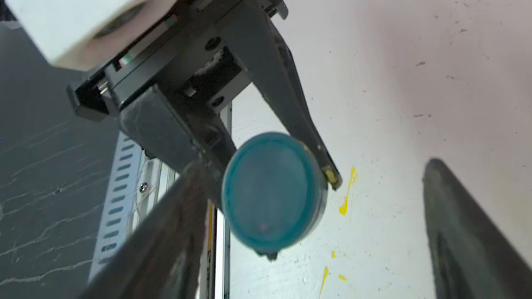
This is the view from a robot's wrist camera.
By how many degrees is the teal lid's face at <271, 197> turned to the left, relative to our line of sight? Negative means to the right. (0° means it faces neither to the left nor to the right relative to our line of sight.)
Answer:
14
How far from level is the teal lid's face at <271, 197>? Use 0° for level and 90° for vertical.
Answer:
14 degrees
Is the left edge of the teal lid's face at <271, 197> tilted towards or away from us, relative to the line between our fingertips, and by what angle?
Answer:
8 degrees away from us
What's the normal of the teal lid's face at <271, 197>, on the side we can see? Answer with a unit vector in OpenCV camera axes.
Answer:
x=-0.25, y=-0.12, z=-0.96
